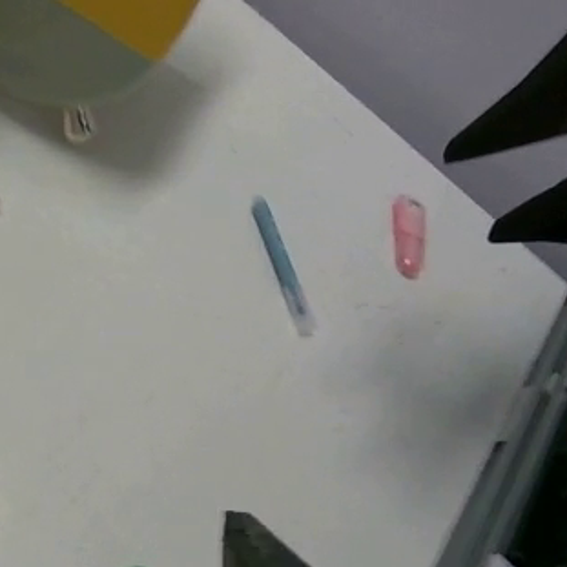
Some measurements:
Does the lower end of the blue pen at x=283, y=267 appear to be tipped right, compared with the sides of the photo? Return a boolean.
true

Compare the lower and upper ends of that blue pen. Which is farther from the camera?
the upper end

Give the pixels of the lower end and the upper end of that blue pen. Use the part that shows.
x=309, y=335 and x=256, y=198

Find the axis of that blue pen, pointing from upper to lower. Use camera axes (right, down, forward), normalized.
x=0.33, y=0.82, z=-0.47

